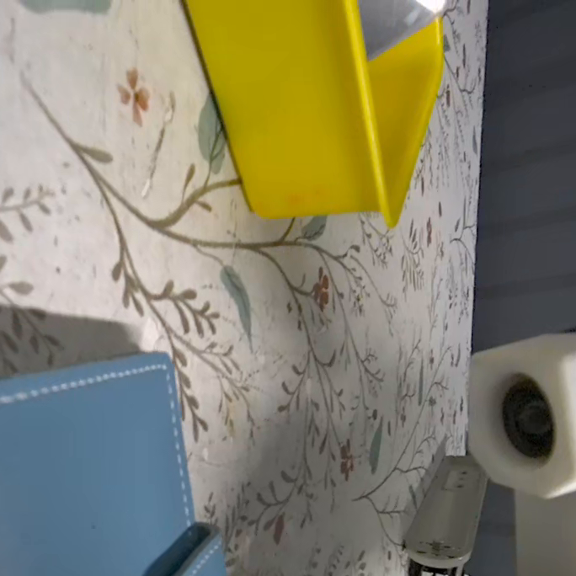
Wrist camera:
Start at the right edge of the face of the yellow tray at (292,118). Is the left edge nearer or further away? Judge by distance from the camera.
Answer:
Further away
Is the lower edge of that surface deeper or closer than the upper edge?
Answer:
Deeper
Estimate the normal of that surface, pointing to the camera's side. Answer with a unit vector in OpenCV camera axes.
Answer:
x=-0.43, y=0.62, z=-0.66
